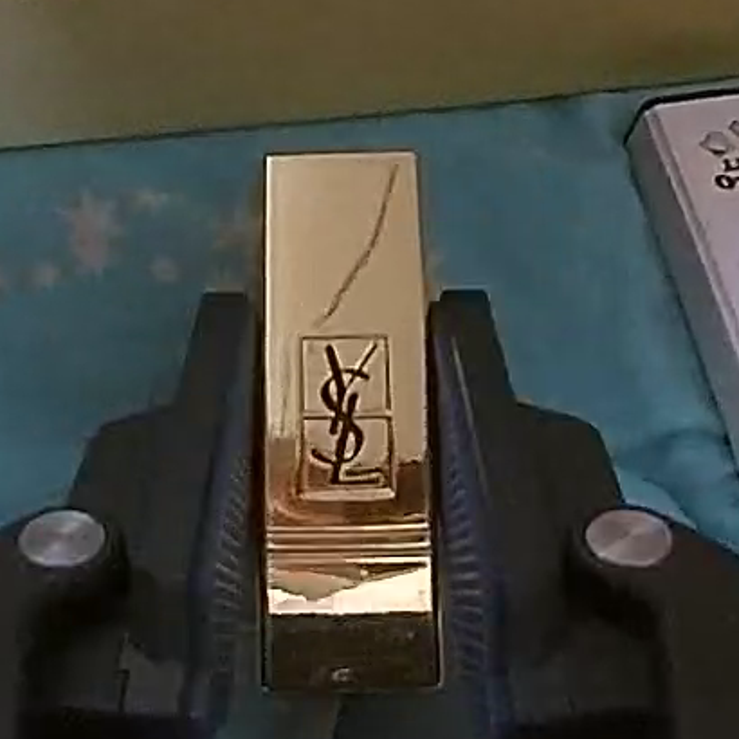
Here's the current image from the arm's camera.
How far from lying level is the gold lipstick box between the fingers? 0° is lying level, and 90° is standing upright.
7 deg
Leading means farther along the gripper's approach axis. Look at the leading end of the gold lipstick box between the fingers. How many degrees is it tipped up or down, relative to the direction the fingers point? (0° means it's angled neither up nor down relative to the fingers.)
Up by 43 deg
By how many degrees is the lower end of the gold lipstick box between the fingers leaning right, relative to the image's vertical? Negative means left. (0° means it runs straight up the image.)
1
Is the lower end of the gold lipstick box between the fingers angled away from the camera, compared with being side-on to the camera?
No
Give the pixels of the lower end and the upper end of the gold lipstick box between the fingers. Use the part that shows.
(351, 691) and (343, 154)
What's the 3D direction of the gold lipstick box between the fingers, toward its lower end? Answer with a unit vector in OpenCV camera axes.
[0.02, 0.97, -0.25]
